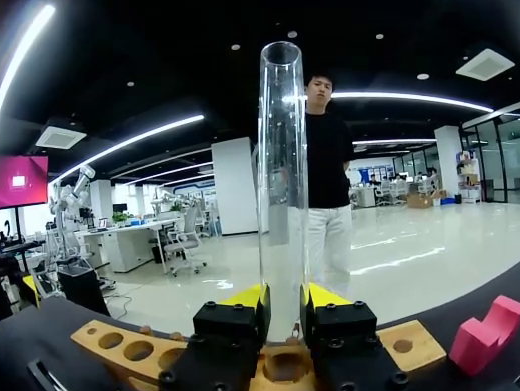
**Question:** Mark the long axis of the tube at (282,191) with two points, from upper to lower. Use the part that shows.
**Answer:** (283,42) and (284,342)

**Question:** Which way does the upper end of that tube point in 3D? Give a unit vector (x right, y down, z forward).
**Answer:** [-0.01, -1.00, 0.00]

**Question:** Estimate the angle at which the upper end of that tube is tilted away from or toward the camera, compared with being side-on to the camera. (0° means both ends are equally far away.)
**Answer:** Away by 2 degrees.

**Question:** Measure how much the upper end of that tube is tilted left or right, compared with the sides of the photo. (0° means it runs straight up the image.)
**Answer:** 0 degrees.

